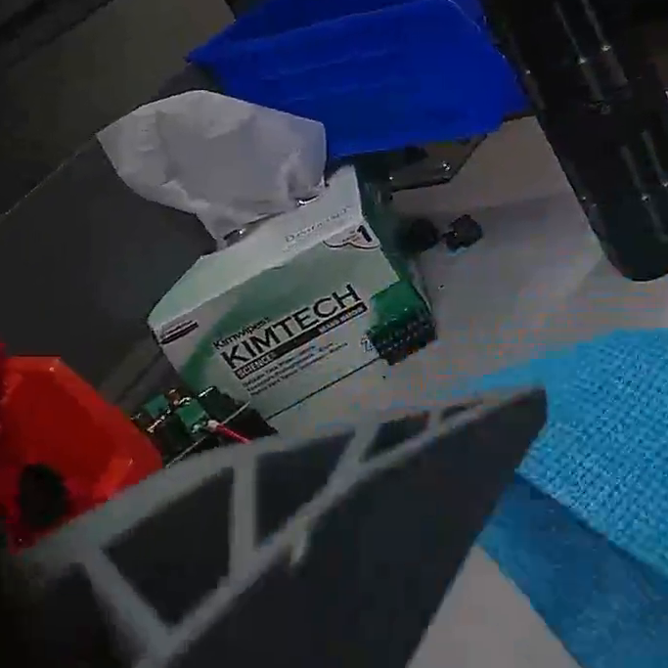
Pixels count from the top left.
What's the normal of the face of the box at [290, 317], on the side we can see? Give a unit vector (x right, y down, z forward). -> (0.07, 0.48, -0.88)
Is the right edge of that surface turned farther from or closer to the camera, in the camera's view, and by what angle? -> 2° farther
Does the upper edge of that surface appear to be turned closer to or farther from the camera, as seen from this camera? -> Closer
